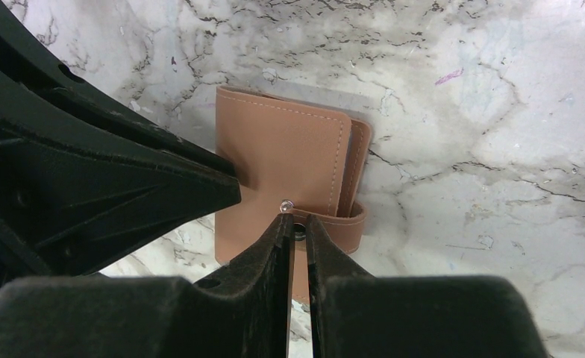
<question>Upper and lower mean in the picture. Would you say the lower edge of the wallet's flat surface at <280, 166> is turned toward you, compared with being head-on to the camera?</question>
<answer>no</answer>
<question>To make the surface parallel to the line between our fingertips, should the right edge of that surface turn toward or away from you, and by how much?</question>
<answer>turn it 24° away from me</answer>
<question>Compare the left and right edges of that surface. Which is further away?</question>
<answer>left</answer>
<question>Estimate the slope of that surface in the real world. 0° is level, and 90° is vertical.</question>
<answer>3°</answer>
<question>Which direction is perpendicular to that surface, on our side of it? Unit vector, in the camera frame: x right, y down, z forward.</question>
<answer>x=-0.45, y=0.31, z=-0.84</answer>
